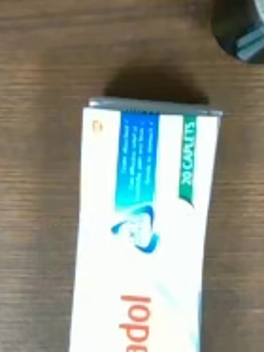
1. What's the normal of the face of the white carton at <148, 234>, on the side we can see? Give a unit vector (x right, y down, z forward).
[-0.06, 0.24, -0.97]
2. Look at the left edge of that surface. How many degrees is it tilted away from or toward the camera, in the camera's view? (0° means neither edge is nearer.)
2 degrees away from the camera
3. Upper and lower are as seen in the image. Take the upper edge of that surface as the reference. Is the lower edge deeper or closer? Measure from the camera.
Deeper
